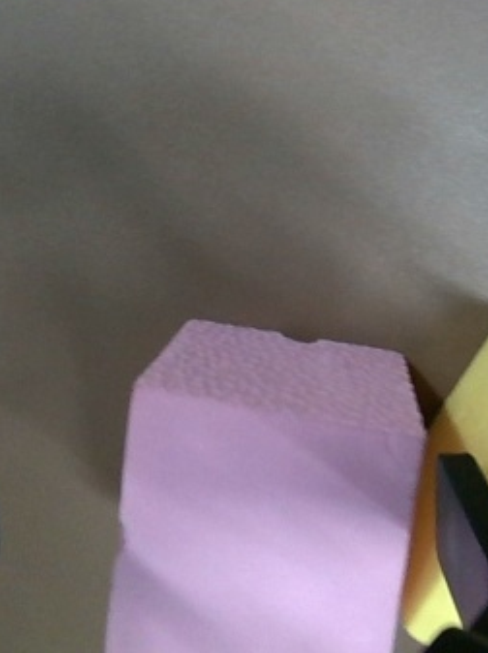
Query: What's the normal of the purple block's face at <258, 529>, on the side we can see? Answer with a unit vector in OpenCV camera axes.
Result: x=-0.14, y=0.24, z=-0.96
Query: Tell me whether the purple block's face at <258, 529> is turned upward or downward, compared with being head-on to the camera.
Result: down
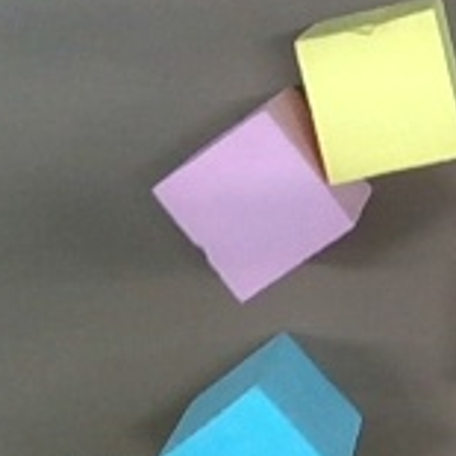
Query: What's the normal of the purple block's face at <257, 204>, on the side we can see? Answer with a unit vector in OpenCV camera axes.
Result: x=-0.25, y=0.30, z=-0.92
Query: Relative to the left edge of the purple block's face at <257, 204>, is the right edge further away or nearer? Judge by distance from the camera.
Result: nearer
